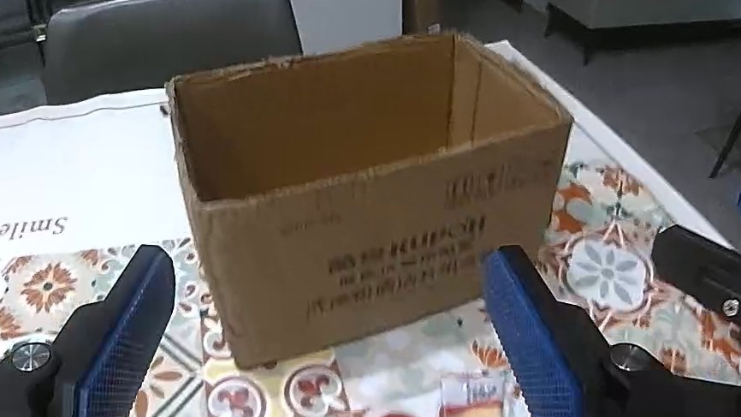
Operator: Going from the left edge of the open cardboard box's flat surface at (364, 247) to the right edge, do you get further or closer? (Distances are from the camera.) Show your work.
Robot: Normal (right, down, forward): (0.37, 0.63, -0.68)
Result: further
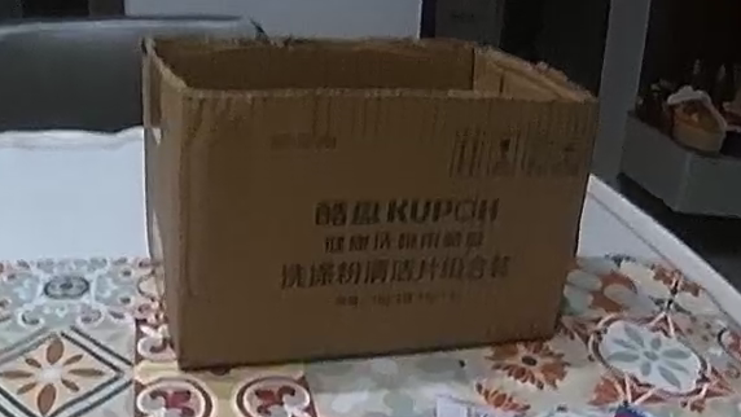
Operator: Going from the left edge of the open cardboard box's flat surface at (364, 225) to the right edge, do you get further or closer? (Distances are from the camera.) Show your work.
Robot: Normal (right, down, forward): (0.34, 0.40, -0.85)
Result: further
